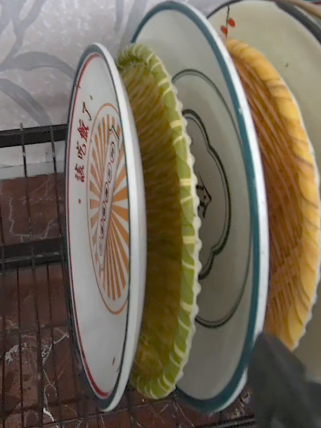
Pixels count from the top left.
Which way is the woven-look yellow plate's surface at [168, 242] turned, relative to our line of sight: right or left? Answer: Left.
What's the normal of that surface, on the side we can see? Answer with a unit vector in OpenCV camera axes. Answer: x=-0.94, y=0.04, z=-0.34
